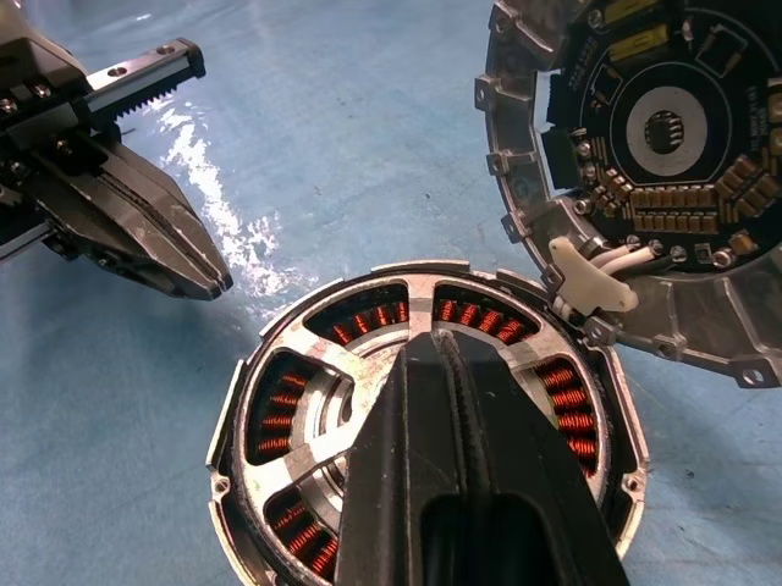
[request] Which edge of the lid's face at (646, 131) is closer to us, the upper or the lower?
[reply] upper
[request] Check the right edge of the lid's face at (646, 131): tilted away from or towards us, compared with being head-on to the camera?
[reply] towards
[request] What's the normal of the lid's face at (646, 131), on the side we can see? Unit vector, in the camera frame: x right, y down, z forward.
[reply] x=-0.86, y=0.34, z=-0.39
